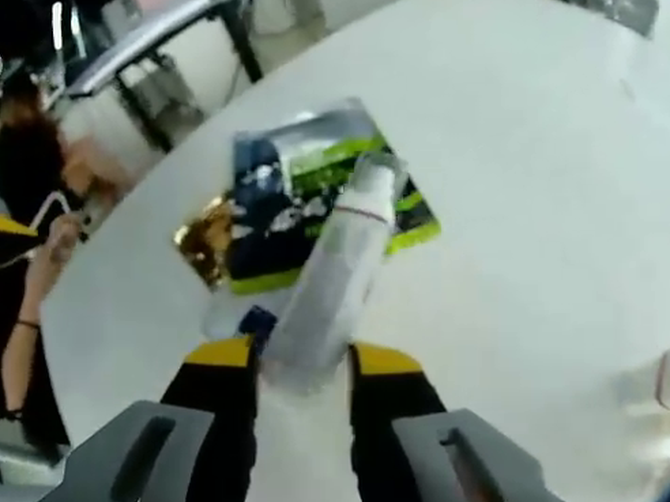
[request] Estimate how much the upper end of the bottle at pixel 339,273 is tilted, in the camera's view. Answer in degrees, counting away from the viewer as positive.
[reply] 20
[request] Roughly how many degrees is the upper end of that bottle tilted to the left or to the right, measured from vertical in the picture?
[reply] Right by 22°.
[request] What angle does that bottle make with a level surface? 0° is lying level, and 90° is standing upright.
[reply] 5°.
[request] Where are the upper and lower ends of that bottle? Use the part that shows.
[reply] 385,152 and 287,390
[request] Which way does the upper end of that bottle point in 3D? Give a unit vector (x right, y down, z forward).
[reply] (0.36, -0.87, 0.34)
